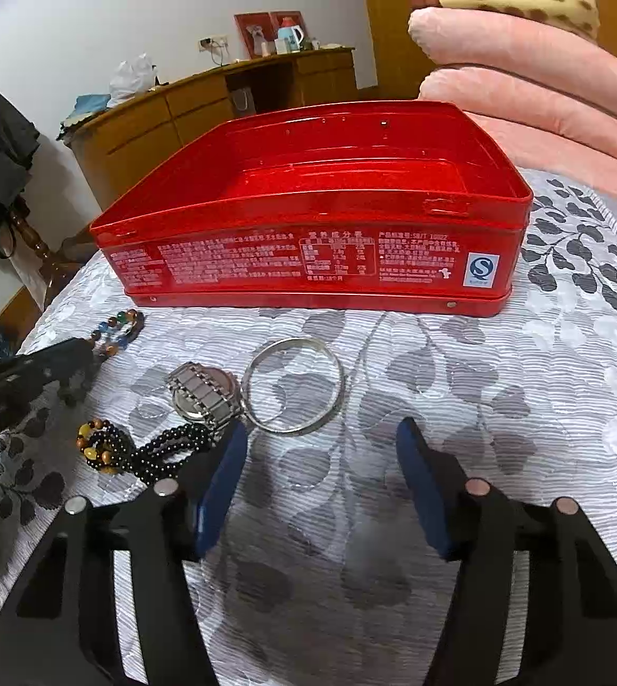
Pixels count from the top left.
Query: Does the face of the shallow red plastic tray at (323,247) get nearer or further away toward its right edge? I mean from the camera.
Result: Nearer.
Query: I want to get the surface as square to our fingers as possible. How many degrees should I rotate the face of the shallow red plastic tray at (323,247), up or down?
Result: Turn it up by 38°.
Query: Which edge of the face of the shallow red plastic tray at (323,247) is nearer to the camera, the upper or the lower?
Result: The upper edge.
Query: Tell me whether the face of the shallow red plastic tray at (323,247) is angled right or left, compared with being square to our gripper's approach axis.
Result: Left.
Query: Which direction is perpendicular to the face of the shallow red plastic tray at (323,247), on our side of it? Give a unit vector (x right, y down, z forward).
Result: [-0.20, 0.78, -0.59]
